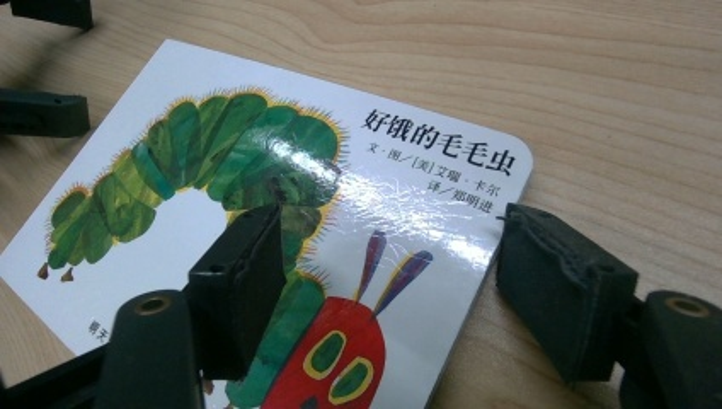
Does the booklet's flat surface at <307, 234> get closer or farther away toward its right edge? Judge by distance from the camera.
closer

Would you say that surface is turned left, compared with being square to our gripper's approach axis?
yes

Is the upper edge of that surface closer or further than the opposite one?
further

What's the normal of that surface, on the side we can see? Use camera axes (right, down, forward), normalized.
x=-0.31, y=-0.35, z=-0.88

